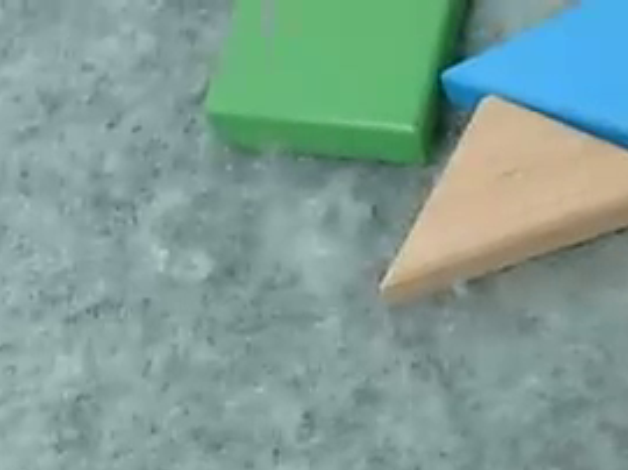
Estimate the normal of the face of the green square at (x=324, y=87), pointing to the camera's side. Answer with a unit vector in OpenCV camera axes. [-0.20, -0.47, -0.86]
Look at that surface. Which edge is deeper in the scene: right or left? The left edge
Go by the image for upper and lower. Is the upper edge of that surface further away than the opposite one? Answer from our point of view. Yes
